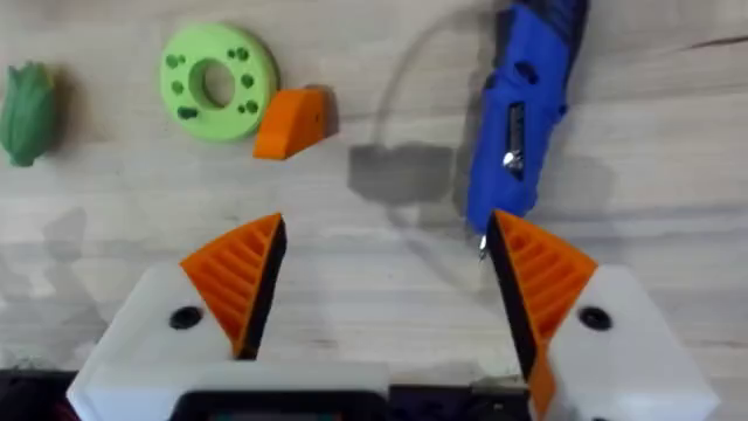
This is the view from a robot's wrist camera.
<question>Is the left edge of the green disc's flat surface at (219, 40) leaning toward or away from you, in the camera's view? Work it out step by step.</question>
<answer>Normal (right, down, forward): [-0.18, 0.30, -0.94]
Result: away</answer>
